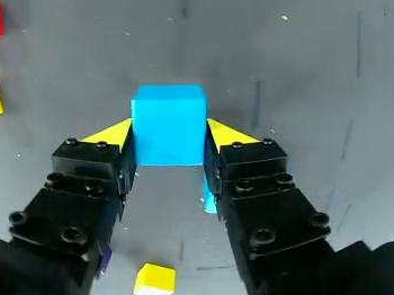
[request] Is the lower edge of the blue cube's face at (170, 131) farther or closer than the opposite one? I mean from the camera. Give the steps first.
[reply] Normal (right, down, forward): [0.09, 0.49, -0.87]
Result: Farther.
